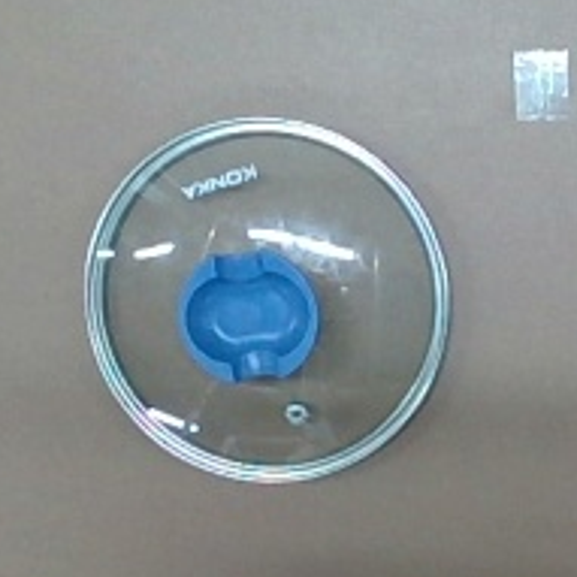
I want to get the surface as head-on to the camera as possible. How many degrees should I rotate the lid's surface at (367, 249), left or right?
Turn it 7 degrees right
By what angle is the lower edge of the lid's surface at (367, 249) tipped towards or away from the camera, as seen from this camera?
3 degrees away
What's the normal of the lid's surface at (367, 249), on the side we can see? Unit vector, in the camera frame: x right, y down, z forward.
(-0.18, 0.08, -0.98)
